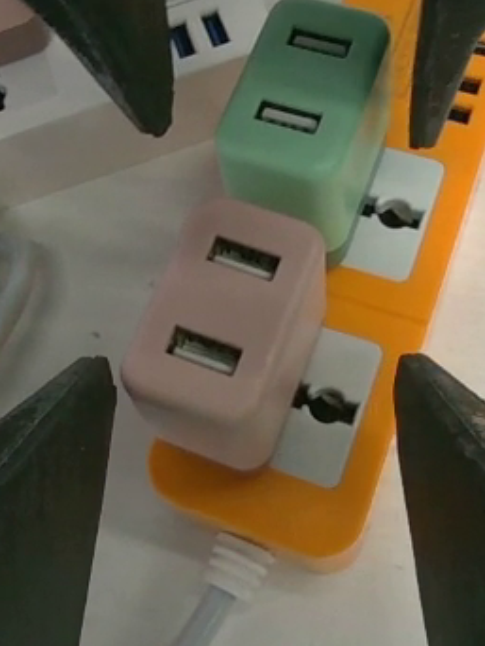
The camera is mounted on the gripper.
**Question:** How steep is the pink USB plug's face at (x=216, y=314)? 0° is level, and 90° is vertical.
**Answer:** 3°

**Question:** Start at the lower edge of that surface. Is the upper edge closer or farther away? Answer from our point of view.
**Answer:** farther away

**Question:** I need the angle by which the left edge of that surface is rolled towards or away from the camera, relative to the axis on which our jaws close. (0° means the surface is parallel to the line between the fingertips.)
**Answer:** 4° away from the camera

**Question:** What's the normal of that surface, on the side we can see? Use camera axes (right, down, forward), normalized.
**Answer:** (-0.09, -0.32, -0.94)

